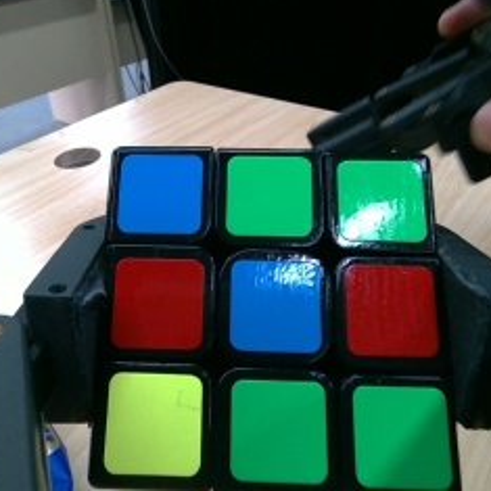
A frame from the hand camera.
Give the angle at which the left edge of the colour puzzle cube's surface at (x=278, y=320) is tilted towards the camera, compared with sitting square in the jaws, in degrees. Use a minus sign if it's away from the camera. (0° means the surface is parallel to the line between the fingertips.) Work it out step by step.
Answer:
Normal (right, down, forward): (0.02, -0.21, -0.98)
Line between the fingertips: (1.00, 0.00, 0.08)
Result: -3
